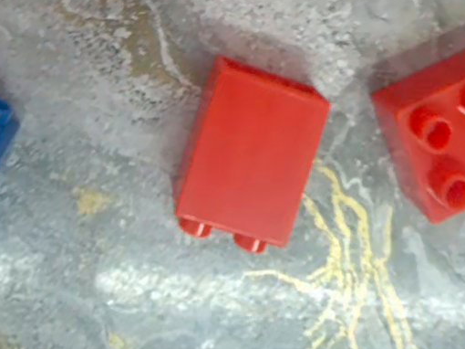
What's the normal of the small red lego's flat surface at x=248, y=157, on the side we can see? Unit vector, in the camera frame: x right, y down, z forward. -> (0.14, 0.35, -0.92)
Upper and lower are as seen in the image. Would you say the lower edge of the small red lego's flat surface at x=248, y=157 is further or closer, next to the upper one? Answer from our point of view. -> further
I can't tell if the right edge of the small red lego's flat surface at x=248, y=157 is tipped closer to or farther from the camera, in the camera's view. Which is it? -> farther
